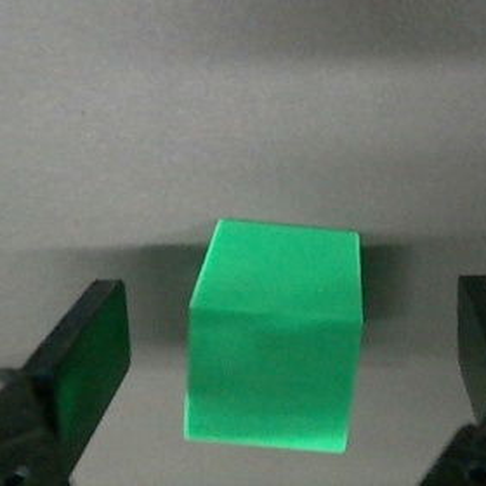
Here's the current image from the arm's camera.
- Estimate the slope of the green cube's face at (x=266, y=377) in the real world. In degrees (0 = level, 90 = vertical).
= 3°
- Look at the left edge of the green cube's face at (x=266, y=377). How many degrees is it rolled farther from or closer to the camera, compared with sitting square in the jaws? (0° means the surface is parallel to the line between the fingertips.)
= 1° farther from the camera
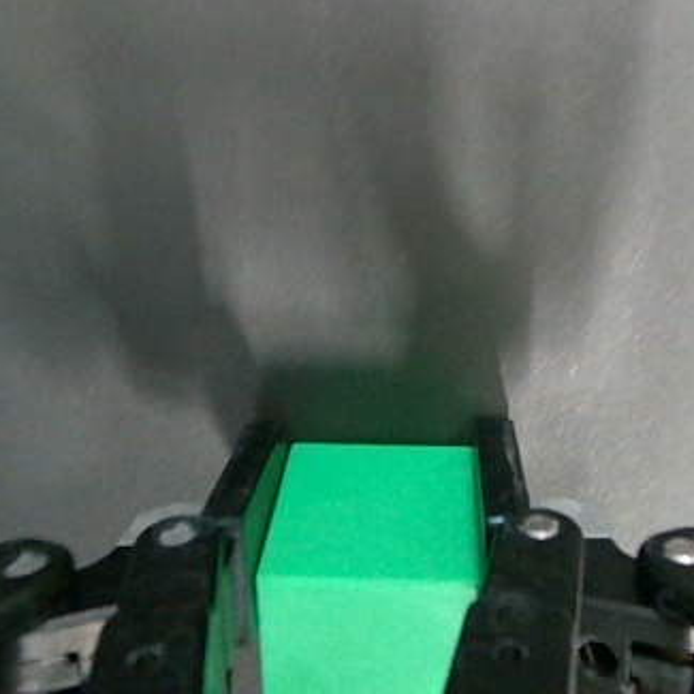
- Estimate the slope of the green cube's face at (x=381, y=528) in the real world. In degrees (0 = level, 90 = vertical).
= 88°
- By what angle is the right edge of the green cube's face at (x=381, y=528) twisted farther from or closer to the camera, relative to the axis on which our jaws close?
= 3° farther from the camera
